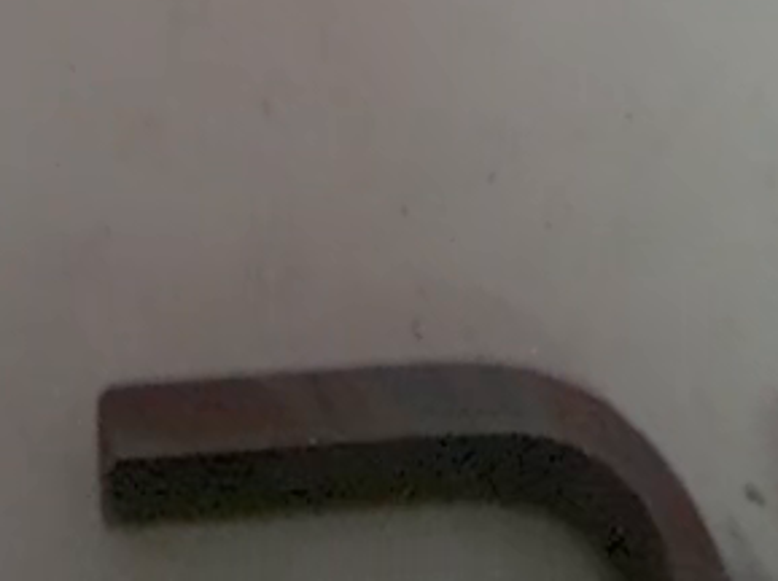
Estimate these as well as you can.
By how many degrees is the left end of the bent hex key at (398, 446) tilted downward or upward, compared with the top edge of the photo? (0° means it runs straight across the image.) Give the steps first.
Ends: left (98, 446); right (707, 444)
Result: 0°
